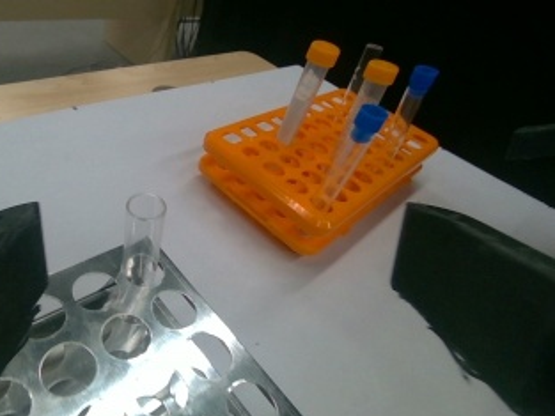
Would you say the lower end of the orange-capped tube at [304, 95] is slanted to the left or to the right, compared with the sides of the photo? To the left.
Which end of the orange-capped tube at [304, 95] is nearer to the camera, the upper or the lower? The upper end.
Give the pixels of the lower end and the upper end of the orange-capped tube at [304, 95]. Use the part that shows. [282, 143] and [328, 42]
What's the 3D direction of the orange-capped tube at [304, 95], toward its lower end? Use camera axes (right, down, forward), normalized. [-0.36, 0.70, 0.62]
